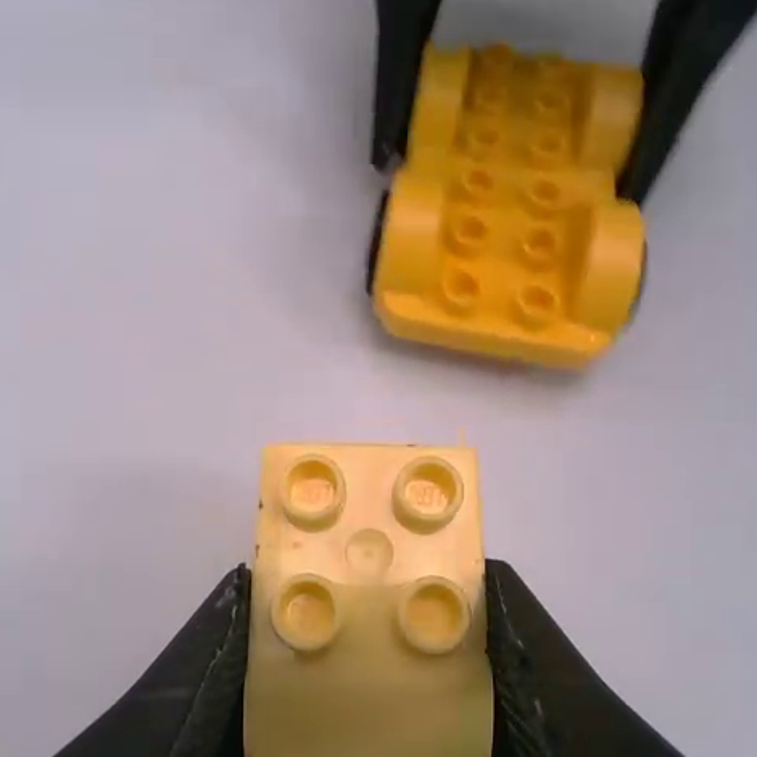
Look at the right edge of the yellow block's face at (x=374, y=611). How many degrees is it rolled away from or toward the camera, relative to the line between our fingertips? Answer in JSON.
{"direction": "none", "degrees": 0}
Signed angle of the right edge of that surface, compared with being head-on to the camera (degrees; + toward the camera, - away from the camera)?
-2
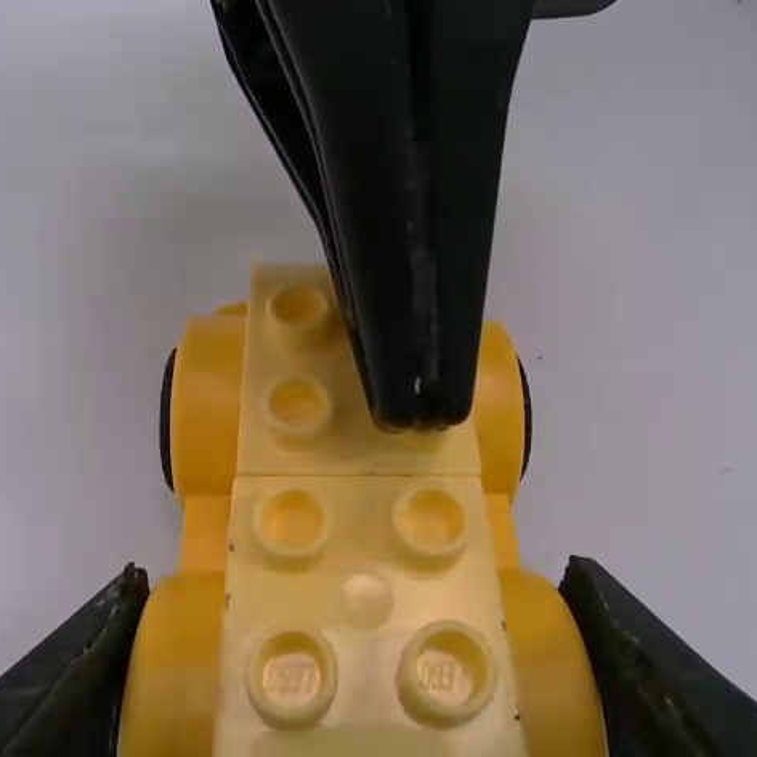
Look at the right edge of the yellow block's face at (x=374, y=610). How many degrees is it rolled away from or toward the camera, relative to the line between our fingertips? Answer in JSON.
{"direction": "away", "degrees": 4}
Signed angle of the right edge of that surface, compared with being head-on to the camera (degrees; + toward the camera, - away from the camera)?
-7
